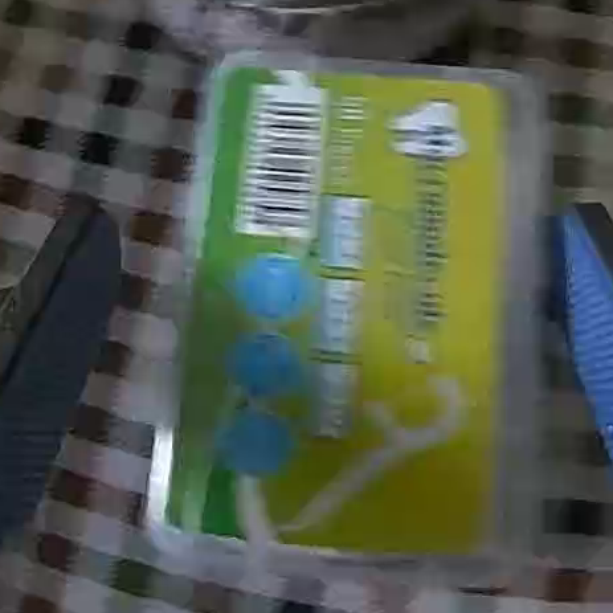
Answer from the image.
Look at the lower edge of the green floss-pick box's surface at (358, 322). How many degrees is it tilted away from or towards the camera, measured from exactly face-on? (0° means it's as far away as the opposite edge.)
7 deg towards.
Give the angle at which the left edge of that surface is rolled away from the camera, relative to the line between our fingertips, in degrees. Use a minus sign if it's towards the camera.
2
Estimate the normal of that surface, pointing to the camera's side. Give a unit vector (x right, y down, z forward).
(-0.05, -0.14, -0.99)
